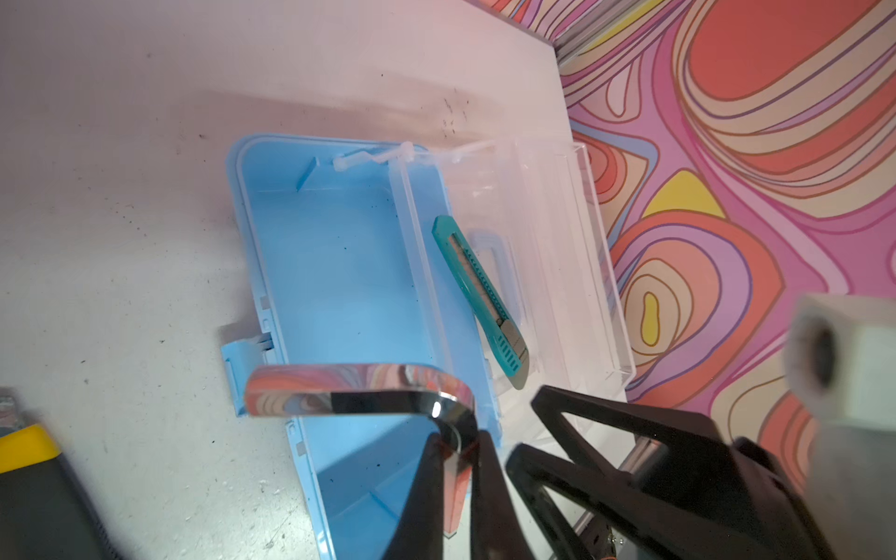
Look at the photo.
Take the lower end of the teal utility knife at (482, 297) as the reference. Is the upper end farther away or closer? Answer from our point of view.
closer
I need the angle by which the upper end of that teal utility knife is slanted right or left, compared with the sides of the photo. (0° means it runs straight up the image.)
29 degrees left
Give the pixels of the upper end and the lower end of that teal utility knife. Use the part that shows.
(438, 216) and (529, 384)
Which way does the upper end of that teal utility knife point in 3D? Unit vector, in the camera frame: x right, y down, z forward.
(-0.51, -0.83, -0.23)
